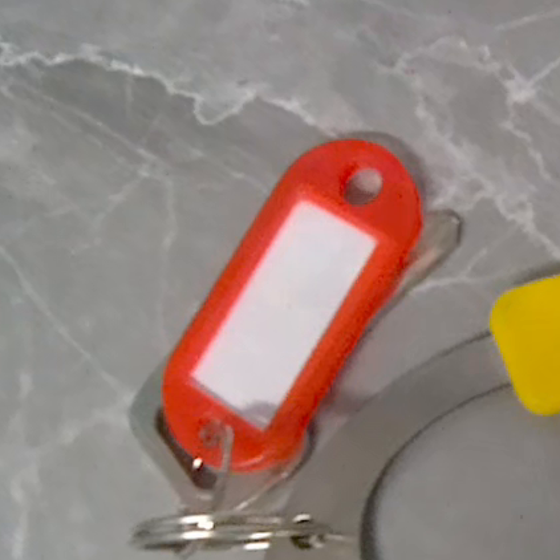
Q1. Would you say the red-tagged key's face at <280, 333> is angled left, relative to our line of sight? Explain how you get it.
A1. Normal (right, down, forward): (-0.37, -0.33, -0.87)
Result: Yes.

